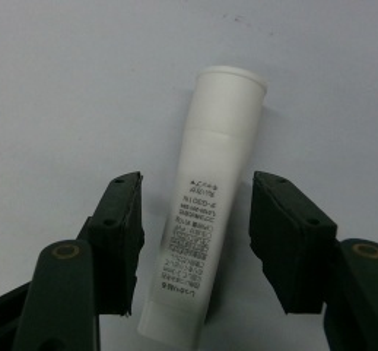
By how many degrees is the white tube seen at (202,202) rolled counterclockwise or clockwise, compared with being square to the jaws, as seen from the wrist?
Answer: 14° clockwise.
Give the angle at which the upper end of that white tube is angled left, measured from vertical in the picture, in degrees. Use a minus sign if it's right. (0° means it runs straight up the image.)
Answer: -14
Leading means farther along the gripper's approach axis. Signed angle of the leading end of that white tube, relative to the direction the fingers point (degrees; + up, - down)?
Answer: 70
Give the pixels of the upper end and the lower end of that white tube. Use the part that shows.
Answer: (234,67) and (168,342)
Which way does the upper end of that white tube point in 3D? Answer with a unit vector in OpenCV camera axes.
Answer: [0.24, -0.97, 0.05]
